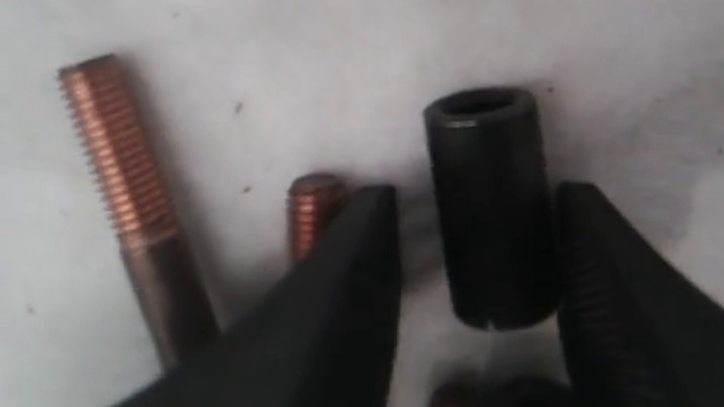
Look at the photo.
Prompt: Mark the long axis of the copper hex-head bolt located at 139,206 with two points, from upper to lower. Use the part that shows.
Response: 84,62 and 193,354

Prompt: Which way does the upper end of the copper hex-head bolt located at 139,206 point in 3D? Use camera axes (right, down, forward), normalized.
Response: [-0.31, -0.90, -0.30]

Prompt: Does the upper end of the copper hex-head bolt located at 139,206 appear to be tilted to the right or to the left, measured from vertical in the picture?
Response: left

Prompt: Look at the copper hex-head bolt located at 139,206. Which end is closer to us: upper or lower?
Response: upper

